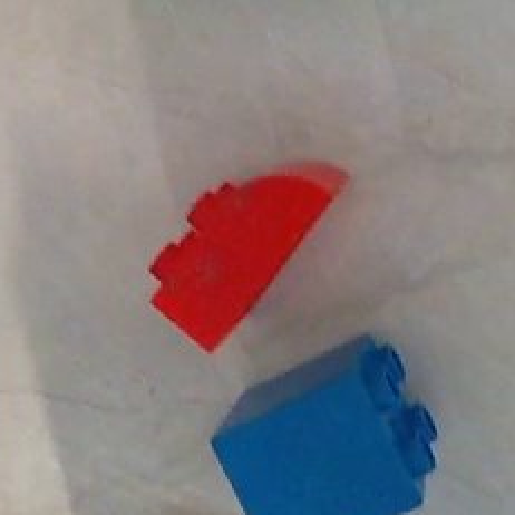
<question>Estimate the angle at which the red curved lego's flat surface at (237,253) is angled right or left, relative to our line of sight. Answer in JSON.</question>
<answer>{"direction": "left", "degrees": 15}</answer>
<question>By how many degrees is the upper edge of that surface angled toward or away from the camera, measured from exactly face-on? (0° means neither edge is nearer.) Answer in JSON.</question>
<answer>{"direction": "toward", "degrees": 11}</answer>
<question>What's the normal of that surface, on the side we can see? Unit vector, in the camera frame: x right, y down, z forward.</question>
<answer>x=-0.24, y=0.20, z=-0.95</answer>
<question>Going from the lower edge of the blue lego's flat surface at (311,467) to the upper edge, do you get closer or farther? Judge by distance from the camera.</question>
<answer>closer</answer>
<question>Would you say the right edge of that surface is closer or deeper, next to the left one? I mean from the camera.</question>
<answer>closer</answer>
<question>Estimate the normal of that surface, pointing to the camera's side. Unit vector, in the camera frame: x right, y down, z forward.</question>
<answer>x=-0.22, y=0.19, z=-0.96</answer>
